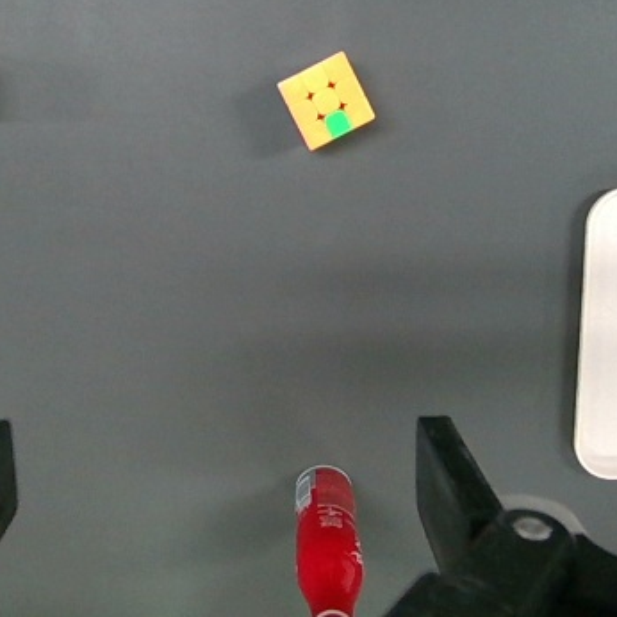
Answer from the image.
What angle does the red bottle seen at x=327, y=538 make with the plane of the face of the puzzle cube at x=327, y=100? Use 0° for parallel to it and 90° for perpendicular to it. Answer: 83°
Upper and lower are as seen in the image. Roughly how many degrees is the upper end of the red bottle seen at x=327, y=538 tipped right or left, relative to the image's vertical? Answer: 3° left
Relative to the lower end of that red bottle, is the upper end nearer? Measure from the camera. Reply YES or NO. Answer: NO
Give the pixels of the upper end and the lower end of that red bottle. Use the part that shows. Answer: x=324, y=466 and x=331, y=616
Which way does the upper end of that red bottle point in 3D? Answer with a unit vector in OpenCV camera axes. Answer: [-0.01, -0.37, 0.93]
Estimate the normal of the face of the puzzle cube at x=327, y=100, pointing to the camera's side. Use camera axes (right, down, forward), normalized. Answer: [0.07, 0.28, -0.96]
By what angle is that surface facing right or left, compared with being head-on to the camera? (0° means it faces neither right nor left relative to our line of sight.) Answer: 6° right
